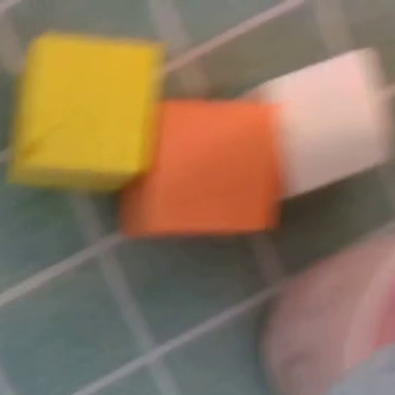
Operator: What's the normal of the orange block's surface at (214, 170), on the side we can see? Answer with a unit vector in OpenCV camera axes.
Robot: [0.28, -0.14, -0.95]
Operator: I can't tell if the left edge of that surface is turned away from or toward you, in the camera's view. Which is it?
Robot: toward me
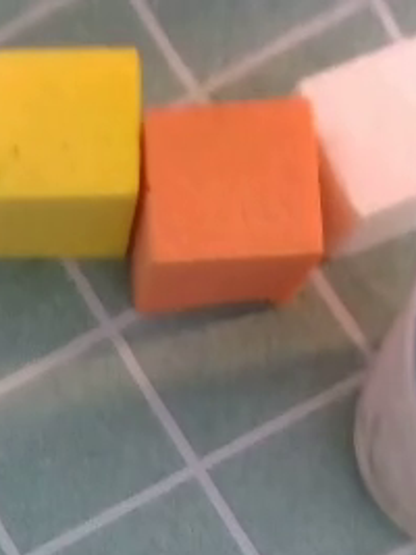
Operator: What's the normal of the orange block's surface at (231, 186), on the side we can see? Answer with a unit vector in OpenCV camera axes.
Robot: [0.11, -0.36, -0.93]
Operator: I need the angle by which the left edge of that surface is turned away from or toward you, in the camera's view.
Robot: 8° toward me
